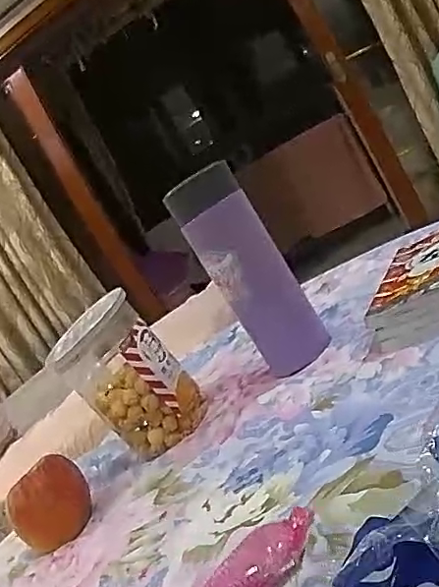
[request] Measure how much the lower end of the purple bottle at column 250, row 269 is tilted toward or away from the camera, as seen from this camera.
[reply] Away from the camera by 7 degrees
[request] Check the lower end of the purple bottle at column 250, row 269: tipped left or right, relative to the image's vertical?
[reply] Right
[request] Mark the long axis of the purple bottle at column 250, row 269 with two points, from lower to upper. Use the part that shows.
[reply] column 308, row 364 and column 194, row 174
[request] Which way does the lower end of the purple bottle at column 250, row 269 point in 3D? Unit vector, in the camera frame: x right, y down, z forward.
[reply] x=0.54, y=0.83, z=0.12
